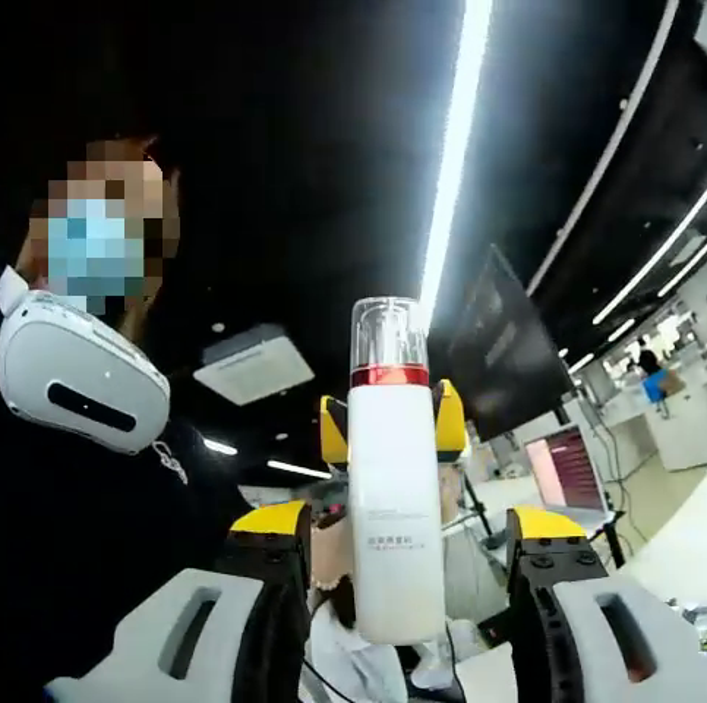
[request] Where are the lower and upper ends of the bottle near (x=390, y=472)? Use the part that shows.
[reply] (x=396, y=644) and (x=388, y=297)
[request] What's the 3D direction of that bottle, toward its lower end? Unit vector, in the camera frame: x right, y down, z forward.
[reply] (-0.04, 0.90, -0.44)
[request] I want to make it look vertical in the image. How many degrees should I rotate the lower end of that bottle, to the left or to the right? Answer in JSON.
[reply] {"turn": "left", "degrees": 1}
